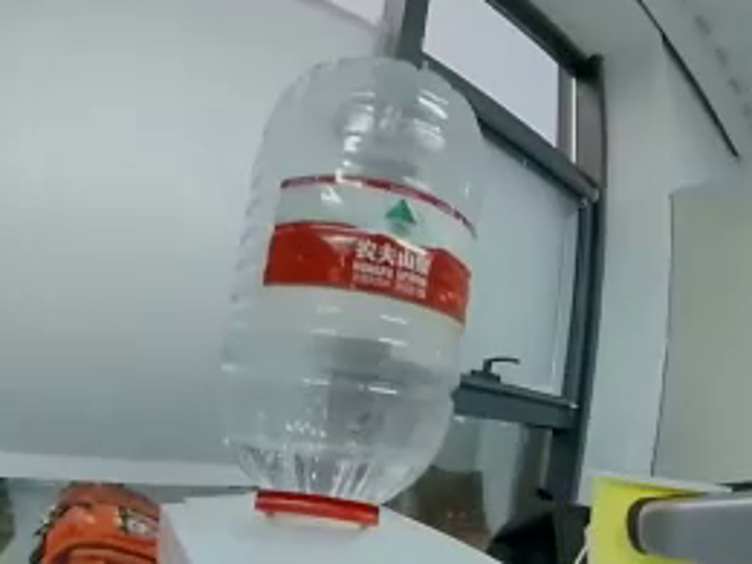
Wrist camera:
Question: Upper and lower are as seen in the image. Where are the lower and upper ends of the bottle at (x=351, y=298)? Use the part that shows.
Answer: (x=323, y=519) and (x=387, y=58)

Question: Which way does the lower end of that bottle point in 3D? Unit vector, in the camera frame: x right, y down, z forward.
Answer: [-0.13, 0.96, -0.25]

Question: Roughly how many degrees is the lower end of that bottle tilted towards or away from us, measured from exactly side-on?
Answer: 16° towards

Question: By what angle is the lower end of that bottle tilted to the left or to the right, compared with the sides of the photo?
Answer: 8° left

